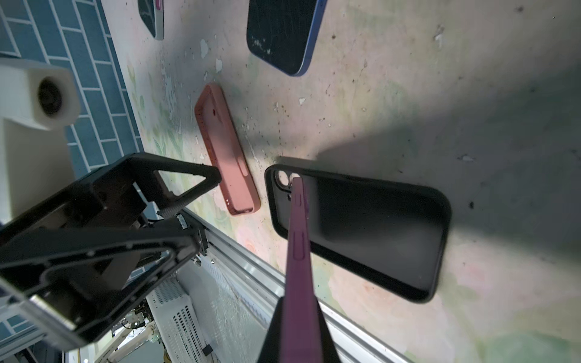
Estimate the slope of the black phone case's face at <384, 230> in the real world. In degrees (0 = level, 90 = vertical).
3°.
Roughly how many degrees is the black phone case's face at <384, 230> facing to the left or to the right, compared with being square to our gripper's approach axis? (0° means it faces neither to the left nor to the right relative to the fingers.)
Left by 42°.
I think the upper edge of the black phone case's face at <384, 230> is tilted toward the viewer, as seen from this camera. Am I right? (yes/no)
Yes.
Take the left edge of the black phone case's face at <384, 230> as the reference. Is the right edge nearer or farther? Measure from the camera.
Nearer.
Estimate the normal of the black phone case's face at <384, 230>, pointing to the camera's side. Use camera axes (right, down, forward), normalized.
[-0.68, 0.30, -0.67]
